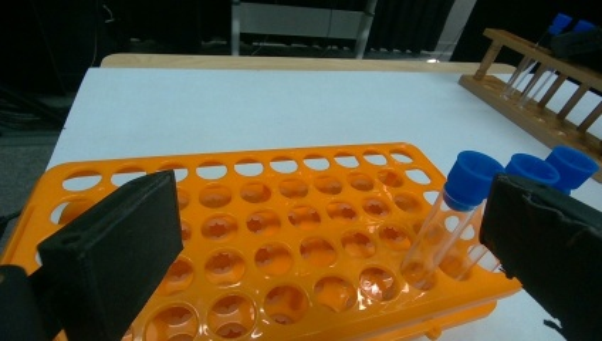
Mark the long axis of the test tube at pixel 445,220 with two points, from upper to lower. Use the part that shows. 483,154 and 409,283
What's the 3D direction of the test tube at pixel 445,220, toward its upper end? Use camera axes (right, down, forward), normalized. x=0.05, y=-0.74, z=-0.67
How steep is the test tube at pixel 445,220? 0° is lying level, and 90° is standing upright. 84 deg
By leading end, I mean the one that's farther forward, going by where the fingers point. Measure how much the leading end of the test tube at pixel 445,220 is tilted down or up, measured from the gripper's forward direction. 65 deg down
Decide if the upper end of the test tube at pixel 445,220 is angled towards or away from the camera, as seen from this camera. towards
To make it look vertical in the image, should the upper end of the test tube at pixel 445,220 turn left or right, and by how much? turn it 30 deg left
